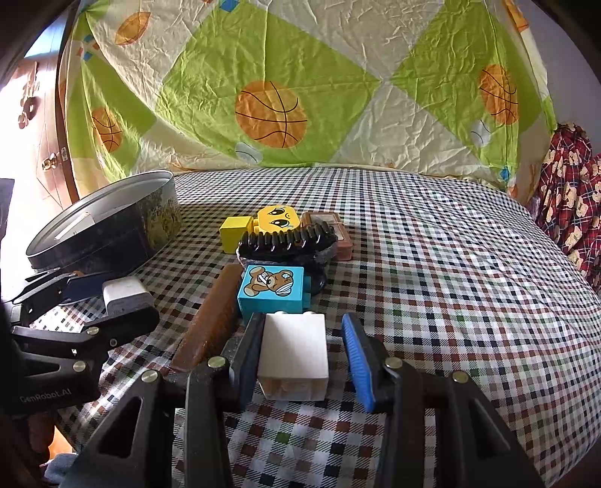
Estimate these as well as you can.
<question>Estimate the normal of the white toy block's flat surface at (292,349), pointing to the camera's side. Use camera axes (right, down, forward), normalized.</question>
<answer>x=0.03, y=-0.79, z=-0.62</answer>
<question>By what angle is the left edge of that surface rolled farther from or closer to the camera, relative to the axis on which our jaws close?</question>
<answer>2° closer</answer>
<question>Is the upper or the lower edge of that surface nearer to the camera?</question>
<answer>Lower</answer>
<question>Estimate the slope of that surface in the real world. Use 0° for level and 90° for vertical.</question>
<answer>7°</answer>
